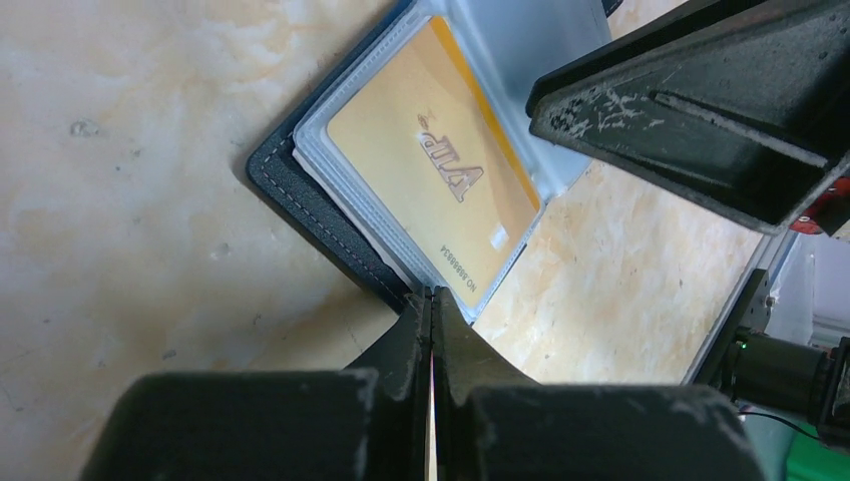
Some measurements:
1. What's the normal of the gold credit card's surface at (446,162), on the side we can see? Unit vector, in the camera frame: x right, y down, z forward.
(0.61, 0.13, -0.78)
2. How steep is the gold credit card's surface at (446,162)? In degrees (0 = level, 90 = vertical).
1 degree
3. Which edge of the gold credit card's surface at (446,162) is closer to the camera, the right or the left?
Left
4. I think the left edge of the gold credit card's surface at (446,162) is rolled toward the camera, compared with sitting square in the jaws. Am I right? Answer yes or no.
Yes
